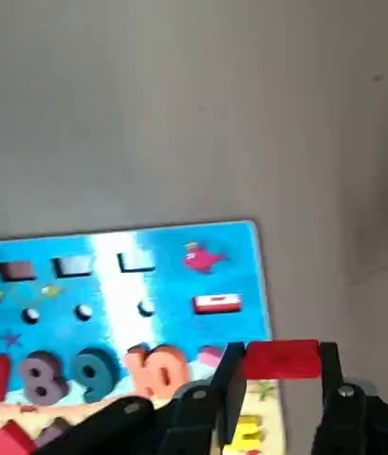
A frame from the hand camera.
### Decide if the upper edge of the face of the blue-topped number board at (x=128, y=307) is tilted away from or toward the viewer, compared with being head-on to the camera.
Toward

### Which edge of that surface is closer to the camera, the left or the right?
Right

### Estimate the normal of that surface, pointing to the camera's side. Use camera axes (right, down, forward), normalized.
x=-0.35, y=0.21, z=-0.92

